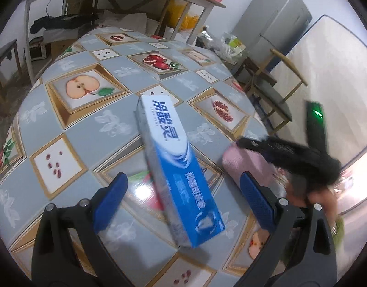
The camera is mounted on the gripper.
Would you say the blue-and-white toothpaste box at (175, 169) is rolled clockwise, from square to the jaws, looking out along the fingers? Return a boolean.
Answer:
False
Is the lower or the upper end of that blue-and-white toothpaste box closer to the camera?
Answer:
Lower.
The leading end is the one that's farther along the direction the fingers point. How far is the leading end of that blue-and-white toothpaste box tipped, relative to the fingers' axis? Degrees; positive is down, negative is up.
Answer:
-46
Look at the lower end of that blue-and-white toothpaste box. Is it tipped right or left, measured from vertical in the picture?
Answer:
Right.
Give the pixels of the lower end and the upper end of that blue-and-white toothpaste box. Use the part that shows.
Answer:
(204, 243) and (150, 92)
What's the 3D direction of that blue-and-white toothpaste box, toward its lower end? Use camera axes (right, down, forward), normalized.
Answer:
x=0.34, y=0.85, z=-0.40
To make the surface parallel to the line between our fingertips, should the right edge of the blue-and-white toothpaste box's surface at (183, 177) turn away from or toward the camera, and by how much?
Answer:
Turn it toward the camera by 22°.
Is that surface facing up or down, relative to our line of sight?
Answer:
Up.
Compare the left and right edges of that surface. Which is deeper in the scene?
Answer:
Right.
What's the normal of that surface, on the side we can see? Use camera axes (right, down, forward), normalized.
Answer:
x=0.38, y=-0.51, z=-0.77
